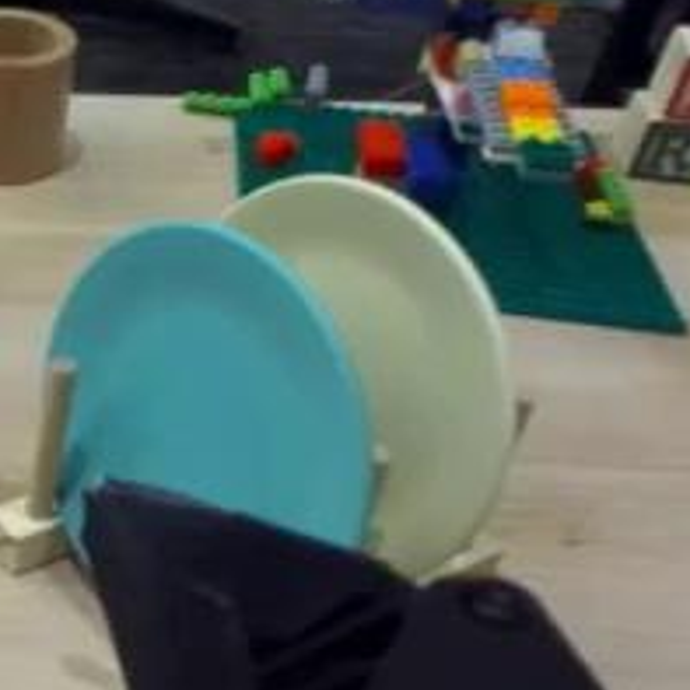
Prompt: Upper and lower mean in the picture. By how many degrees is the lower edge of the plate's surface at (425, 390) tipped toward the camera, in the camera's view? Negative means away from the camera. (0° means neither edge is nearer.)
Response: -5

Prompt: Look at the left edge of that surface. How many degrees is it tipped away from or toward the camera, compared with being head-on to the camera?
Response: Away from the camera by 38 deg

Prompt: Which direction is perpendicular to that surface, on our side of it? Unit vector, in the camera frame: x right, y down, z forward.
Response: x=-0.65, y=0.05, z=-0.76

